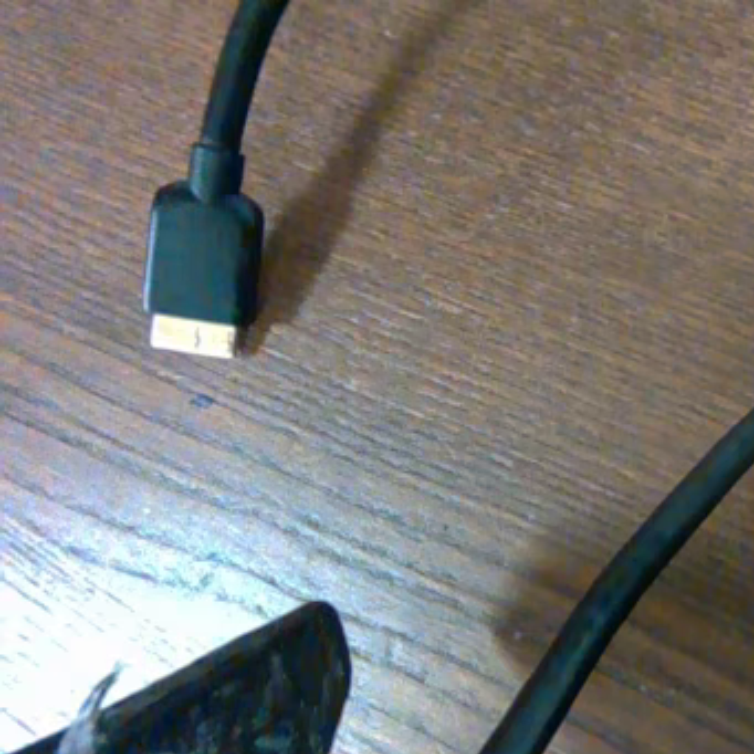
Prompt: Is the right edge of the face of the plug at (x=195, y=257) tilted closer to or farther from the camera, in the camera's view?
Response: closer

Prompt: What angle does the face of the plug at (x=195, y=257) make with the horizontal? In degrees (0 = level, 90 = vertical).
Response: 25 deg

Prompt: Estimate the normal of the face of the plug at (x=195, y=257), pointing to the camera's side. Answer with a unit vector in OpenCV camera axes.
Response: [-0.29, 0.16, -0.94]

